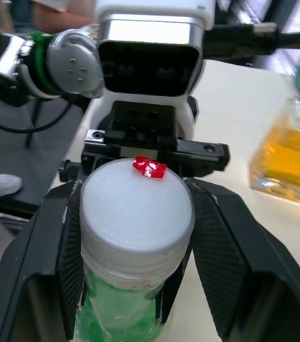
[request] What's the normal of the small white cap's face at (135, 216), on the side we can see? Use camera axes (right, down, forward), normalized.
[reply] x=0.13, y=-0.69, z=-0.72
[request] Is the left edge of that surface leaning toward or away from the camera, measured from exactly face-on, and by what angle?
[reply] Toward by 7 degrees
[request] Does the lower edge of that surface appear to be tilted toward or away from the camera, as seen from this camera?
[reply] Toward
